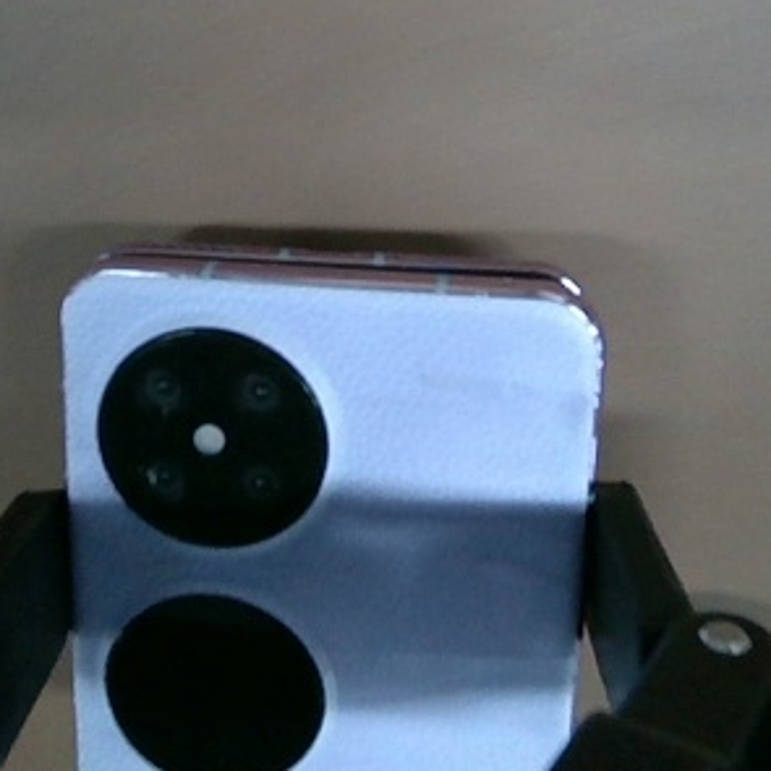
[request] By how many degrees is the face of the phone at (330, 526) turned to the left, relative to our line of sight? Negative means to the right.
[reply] 6
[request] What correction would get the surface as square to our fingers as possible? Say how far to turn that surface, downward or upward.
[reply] turn it 2° up
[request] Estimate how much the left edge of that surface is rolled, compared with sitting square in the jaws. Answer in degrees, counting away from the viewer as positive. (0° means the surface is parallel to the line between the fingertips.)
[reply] 3
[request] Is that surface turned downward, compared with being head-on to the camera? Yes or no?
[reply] yes
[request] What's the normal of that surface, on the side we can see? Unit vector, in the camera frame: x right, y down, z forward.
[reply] [-0.05, 0.37, -0.93]
